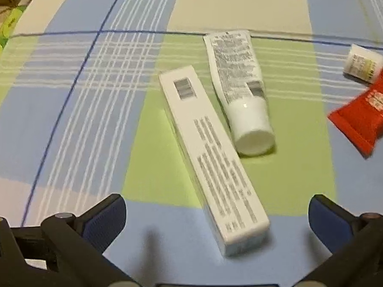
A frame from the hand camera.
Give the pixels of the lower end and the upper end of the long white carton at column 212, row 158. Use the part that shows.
column 253, row 247 and column 172, row 68
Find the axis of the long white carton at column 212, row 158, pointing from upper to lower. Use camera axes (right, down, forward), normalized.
[0.33, 0.79, -0.52]
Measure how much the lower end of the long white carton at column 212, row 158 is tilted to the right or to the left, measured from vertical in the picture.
24° to the right
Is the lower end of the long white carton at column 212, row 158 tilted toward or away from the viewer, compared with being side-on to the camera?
toward the viewer
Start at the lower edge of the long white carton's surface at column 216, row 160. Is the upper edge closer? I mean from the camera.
no
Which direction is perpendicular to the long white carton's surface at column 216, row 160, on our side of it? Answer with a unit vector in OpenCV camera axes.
[-0.09, -0.52, -0.85]
